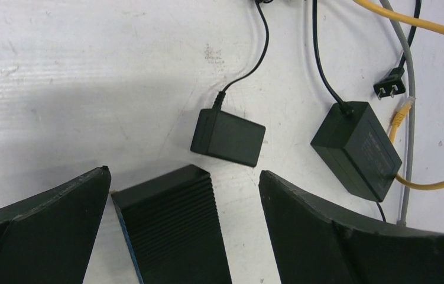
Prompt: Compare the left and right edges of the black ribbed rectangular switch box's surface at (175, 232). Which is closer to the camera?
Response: left

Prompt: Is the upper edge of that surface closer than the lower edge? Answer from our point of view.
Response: yes

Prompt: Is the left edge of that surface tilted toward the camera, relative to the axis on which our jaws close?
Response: yes

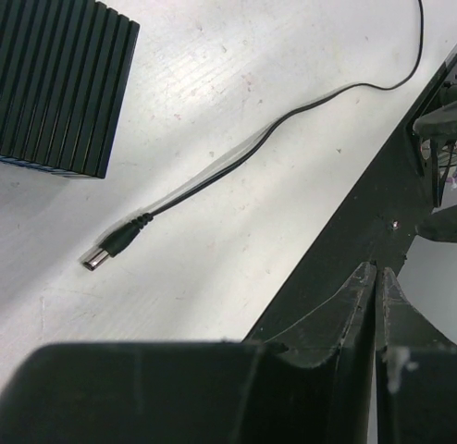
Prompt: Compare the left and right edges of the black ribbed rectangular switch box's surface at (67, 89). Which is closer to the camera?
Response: left

